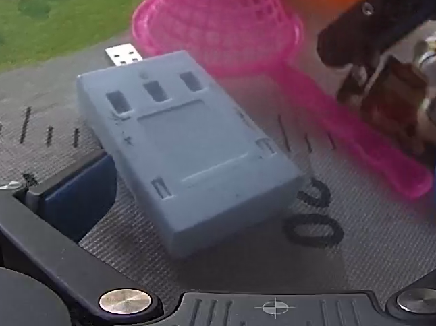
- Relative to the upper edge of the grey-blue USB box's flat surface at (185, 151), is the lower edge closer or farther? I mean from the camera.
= closer
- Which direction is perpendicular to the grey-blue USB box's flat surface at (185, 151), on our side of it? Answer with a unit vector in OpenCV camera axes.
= x=0.13, y=-0.66, z=-0.74
